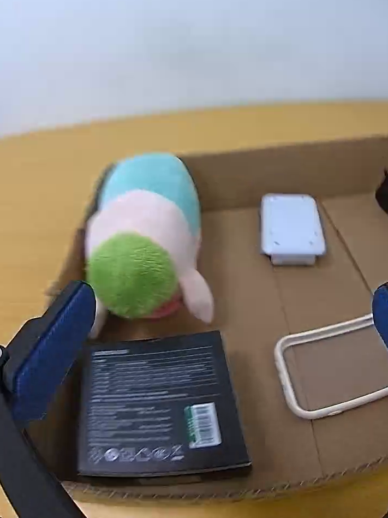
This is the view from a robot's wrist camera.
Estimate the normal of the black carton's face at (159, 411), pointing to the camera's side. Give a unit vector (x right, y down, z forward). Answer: [-0.11, -0.73, -0.68]
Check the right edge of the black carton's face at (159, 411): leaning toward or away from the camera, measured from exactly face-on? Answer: Toward.
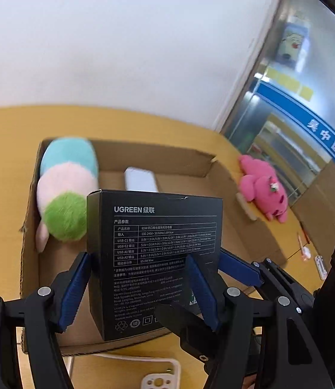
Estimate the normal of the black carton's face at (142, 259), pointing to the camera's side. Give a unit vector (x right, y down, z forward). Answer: [0.57, 0.00, -0.82]
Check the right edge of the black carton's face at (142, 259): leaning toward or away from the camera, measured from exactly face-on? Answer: Away.
